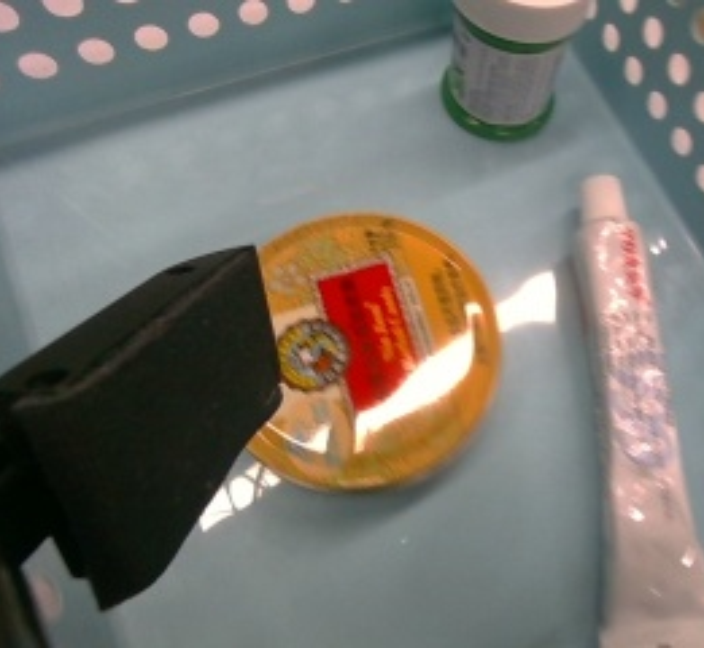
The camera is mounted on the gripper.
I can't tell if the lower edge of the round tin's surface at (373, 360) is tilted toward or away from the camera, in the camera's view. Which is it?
toward the camera
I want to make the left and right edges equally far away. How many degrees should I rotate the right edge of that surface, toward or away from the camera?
turn it 6° away from the camera
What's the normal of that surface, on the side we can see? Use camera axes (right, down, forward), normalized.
(-0.12, -0.30, -0.95)
